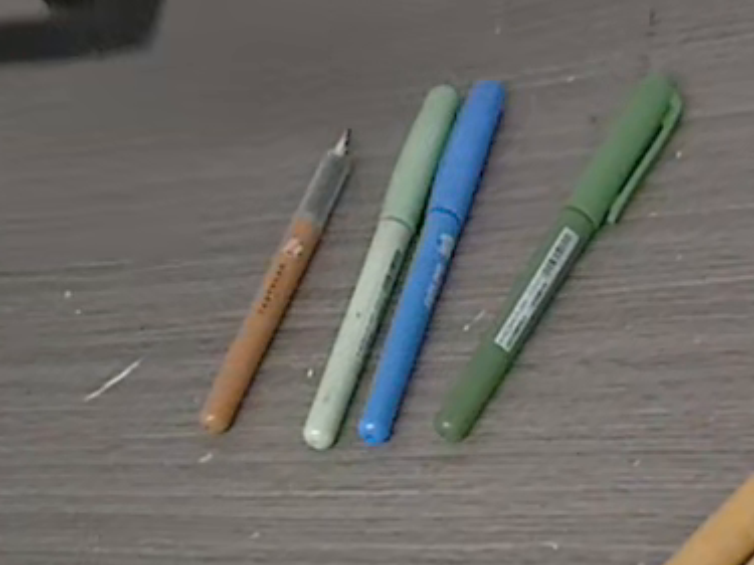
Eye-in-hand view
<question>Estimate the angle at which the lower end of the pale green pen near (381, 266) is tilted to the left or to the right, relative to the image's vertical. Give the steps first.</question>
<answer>Ends: lower (316, 449); upper (445, 83)
Result: To the left by 19°.</answer>
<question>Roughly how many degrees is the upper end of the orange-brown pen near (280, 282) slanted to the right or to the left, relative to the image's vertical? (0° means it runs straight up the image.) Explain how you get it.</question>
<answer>Ends: upper (352, 133); lower (208, 432)
Result: To the right by 26°.</answer>
